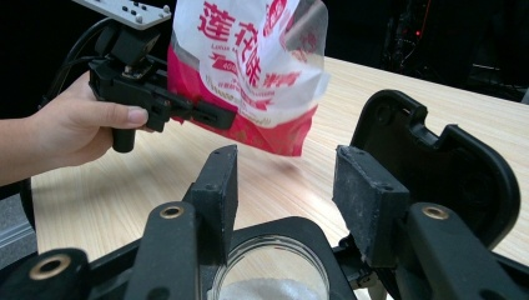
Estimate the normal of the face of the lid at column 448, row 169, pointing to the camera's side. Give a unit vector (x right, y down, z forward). (-0.98, 0.07, -0.19)
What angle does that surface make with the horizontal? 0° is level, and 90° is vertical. 82°
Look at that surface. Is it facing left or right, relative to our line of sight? Left
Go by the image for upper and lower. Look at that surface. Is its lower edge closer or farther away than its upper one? Farther away
